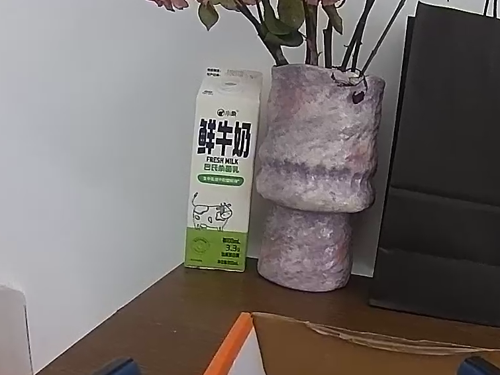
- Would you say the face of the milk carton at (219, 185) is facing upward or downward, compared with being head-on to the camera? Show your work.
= Normal (right, down, forward): x=-0.04, y=0.14, z=-0.99
Result: downward
